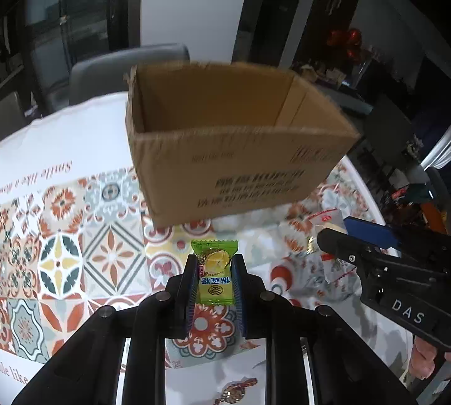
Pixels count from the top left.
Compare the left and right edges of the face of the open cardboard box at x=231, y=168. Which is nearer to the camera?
Left
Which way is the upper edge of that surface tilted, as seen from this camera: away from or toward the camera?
Toward
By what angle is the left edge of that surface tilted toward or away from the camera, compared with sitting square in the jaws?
Toward by 15 degrees
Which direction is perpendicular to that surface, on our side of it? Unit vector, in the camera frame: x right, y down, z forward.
x=0.28, y=0.86, z=-0.43
